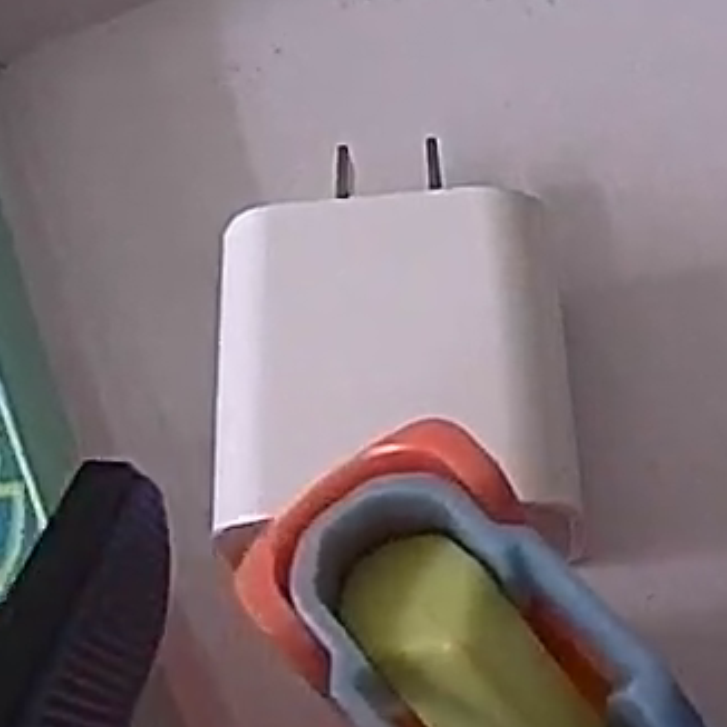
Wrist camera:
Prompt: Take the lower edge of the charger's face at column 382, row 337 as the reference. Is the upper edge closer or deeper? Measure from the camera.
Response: deeper

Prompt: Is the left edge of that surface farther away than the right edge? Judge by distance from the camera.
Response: yep

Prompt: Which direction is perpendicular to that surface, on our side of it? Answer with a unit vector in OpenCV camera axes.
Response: (-0.14, -0.42, -0.90)

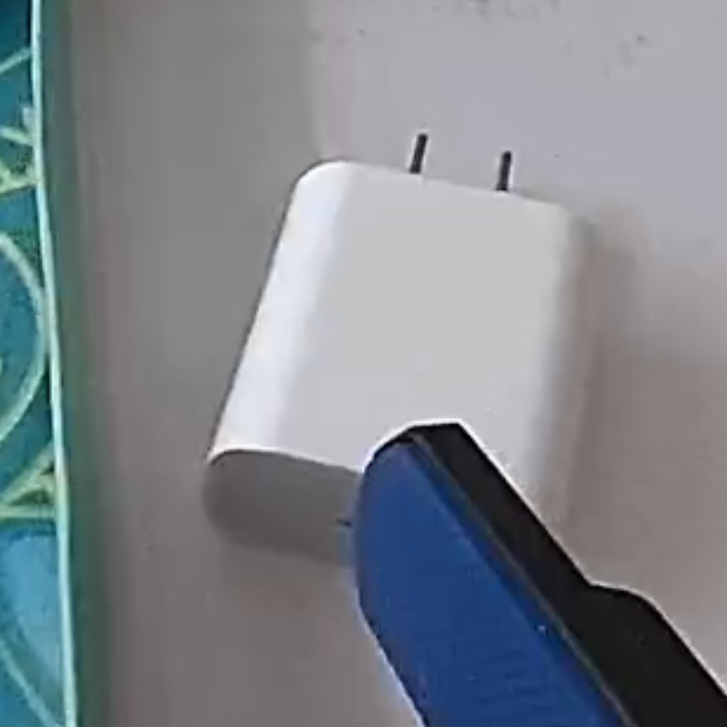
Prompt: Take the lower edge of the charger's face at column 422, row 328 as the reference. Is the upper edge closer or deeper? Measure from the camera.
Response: deeper

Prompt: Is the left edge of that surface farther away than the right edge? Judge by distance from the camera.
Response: nope

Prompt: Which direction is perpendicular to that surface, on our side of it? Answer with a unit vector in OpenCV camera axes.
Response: (0.11, -0.49, -0.87)

